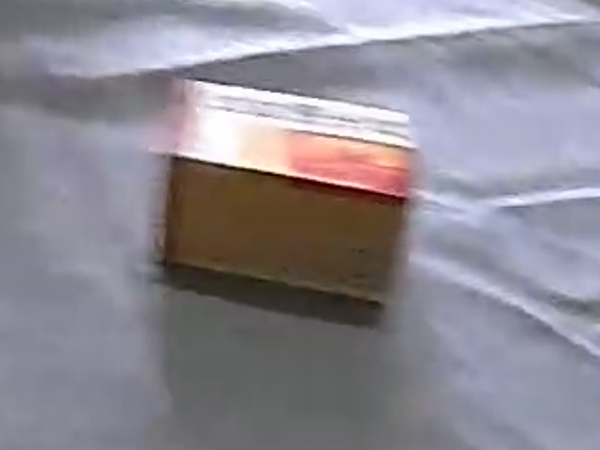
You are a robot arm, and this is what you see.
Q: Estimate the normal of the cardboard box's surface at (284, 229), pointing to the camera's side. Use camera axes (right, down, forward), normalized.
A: x=-0.08, y=0.61, z=-0.79
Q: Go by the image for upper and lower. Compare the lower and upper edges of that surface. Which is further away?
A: The lower edge.
